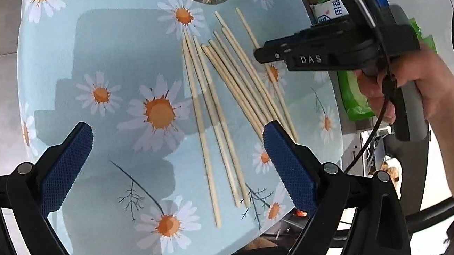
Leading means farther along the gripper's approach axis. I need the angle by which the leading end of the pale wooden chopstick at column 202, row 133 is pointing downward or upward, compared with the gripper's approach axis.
59 degrees up
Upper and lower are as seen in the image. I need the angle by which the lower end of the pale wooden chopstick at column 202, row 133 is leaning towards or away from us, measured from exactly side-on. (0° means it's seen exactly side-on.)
5 degrees away
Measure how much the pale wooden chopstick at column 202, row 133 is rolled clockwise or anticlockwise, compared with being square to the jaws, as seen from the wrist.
12 degrees anticlockwise
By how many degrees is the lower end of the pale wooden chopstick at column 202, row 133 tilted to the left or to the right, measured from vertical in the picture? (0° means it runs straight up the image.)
11 degrees right
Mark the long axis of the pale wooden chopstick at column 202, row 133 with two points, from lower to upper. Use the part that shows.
column 219, row 227 and column 183, row 38
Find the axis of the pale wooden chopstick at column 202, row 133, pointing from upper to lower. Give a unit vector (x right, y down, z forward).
(0.20, 0.98, 0.07)
